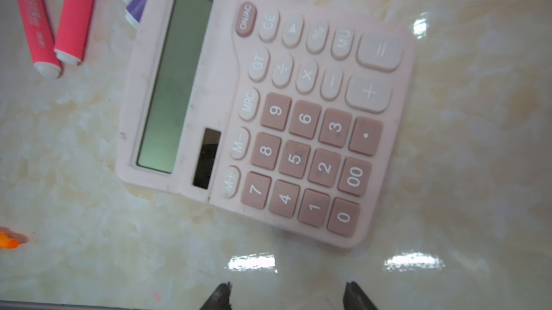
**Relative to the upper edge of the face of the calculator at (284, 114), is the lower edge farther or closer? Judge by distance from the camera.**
Closer

